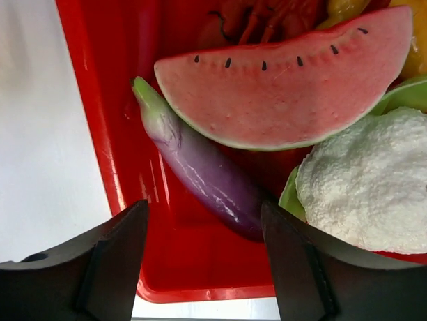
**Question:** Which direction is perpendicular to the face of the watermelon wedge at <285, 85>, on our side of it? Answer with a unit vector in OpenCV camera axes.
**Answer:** [-0.07, -0.11, -0.99]

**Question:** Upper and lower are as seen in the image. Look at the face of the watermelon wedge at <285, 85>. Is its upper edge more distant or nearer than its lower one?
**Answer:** more distant

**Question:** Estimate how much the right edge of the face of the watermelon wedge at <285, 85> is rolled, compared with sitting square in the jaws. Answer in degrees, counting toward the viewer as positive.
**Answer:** 5

